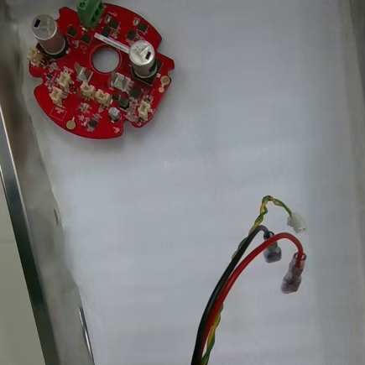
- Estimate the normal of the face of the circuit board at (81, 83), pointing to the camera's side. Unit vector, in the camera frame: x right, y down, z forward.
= [-0.03, -0.25, -0.97]
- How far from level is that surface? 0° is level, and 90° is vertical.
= 8 deg
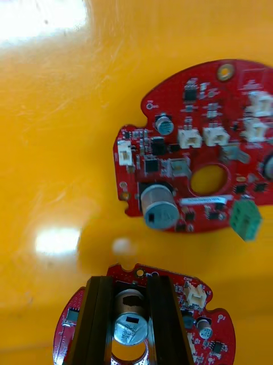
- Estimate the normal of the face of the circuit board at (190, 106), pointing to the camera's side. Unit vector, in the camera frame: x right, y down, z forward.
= [0.07, 0.55, -0.83]
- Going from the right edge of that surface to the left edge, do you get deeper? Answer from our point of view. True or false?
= False
